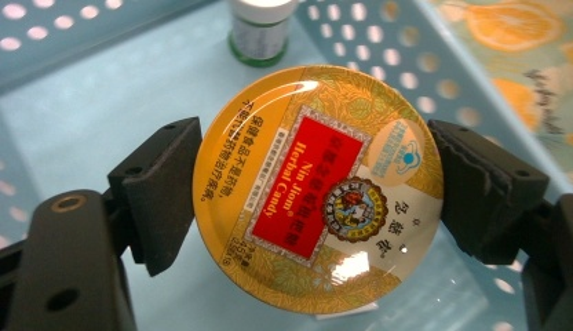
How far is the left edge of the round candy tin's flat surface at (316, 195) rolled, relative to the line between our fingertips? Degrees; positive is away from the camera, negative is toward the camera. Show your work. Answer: Normal (right, down, forward): x=-0.02, y=0.06, z=-1.00
Line between the fingertips: x=1.00, y=0.00, z=-0.02
Result: 0
